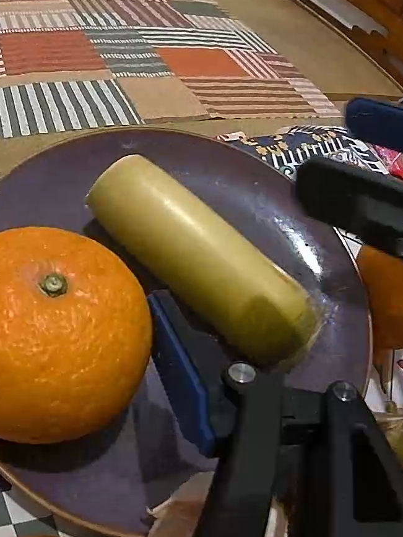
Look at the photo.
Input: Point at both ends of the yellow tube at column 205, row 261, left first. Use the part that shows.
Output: column 103, row 172 and column 301, row 353
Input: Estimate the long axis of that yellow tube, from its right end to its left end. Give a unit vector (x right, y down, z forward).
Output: x=-0.74, y=-0.67, z=0.11
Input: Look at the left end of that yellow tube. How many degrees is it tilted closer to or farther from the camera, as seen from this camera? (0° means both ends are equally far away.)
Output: farther from the camera by 7°
